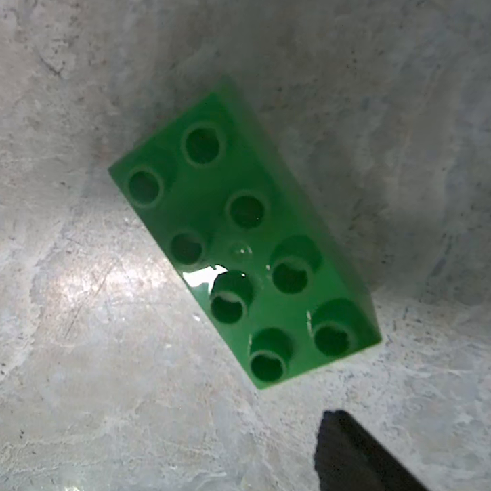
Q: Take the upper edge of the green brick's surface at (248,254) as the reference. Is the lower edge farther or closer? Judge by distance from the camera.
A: farther
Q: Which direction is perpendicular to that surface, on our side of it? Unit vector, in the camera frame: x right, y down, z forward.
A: [-0.05, 0.40, -0.91]
